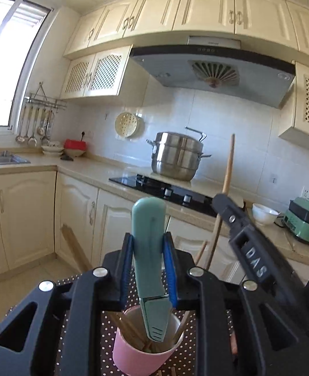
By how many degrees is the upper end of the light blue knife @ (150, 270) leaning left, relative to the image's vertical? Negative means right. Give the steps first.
Ends: upper (143, 197); lower (157, 342)
Result: 5

